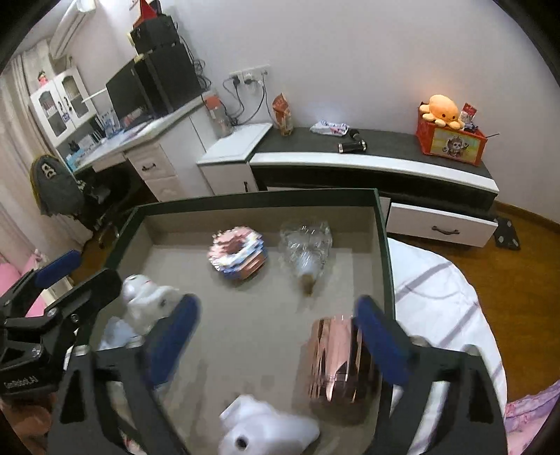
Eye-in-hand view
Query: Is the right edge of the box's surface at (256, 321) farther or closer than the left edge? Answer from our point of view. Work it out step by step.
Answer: Normal (right, down, forward): (-0.21, -0.64, -0.74)
Result: closer
